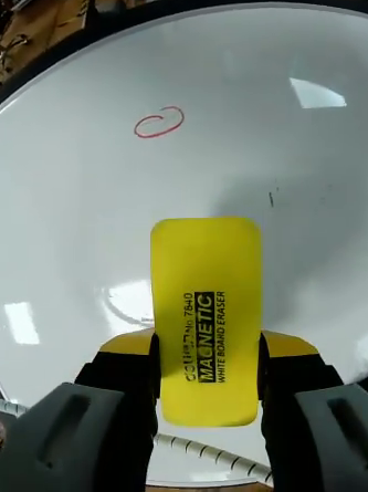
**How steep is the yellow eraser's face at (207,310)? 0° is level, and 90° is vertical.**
9°

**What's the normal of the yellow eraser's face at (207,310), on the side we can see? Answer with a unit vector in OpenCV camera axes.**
[-0.09, -0.09, -0.99]

